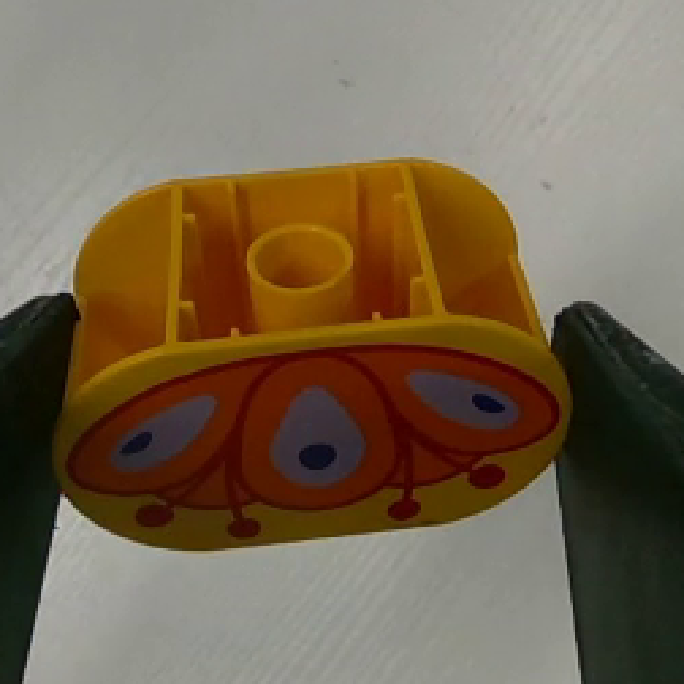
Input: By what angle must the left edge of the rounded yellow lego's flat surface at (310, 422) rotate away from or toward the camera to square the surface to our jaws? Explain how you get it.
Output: Normal (right, down, forward): [0.12, 0.73, -0.68]
Line between the fingertips: [1.00, 0.00, -0.01]
Result: Turn it 7° away from the camera
